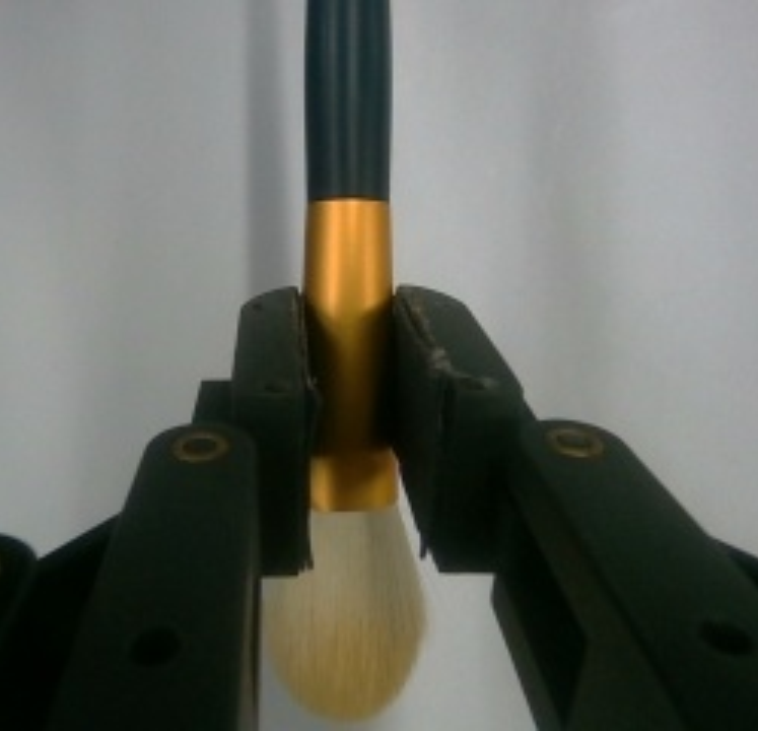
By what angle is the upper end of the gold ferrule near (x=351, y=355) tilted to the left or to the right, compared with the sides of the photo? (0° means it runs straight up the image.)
To the left by 1°.

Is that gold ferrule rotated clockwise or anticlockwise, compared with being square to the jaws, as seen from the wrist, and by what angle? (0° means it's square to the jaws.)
Anticlockwise by 3°.

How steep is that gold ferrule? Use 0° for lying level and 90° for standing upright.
20°.

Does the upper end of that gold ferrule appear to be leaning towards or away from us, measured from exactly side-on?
Towards us.

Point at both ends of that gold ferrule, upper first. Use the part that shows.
(x=347, y=199) and (x=355, y=510)

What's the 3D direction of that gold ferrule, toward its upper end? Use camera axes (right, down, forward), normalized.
[-0.02, -0.98, -0.19]

